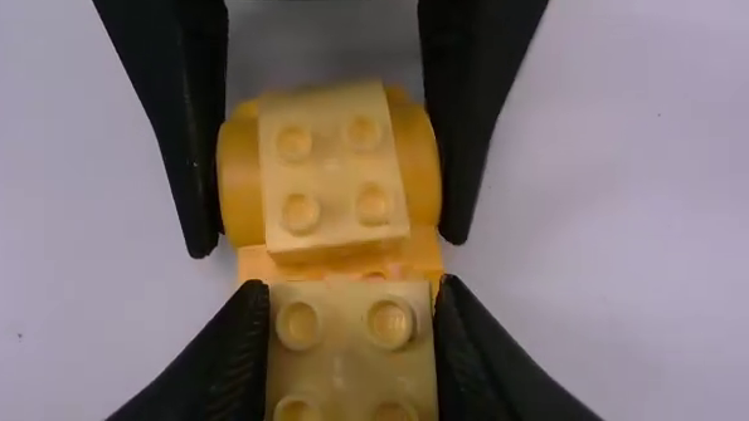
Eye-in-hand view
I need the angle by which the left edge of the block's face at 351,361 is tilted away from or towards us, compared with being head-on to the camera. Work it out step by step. Normal (right, down, forward): [-0.03, -0.17, -0.98]
Result: 4° away
